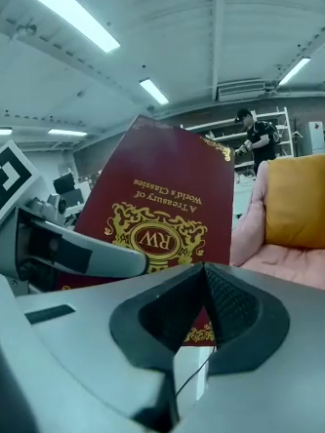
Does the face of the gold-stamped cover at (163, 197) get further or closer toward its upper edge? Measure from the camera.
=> Further.
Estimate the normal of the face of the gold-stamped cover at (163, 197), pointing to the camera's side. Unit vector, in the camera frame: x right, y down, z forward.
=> (0.03, -0.26, -0.96)
